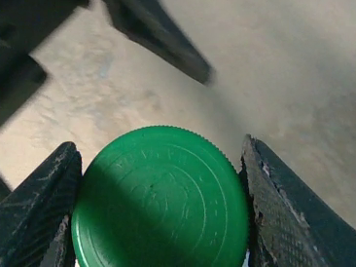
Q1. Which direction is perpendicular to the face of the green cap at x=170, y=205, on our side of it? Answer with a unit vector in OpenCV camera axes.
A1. (0.00, -0.26, -0.96)

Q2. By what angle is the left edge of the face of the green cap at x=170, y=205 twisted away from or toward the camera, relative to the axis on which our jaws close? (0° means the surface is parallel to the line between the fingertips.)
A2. 2° away from the camera

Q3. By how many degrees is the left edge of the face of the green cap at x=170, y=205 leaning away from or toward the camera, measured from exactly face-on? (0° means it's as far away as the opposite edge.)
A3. 1° away from the camera

